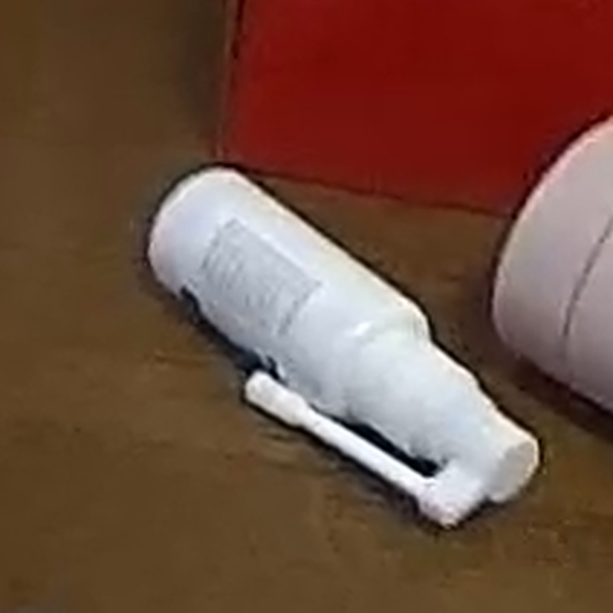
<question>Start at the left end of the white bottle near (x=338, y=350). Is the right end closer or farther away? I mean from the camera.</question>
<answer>closer</answer>
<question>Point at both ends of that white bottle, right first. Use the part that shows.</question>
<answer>(x=507, y=506) and (x=170, y=192)</answer>
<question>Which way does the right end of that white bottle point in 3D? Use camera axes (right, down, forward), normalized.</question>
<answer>(0.64, 0.60, -0.48)</answer>
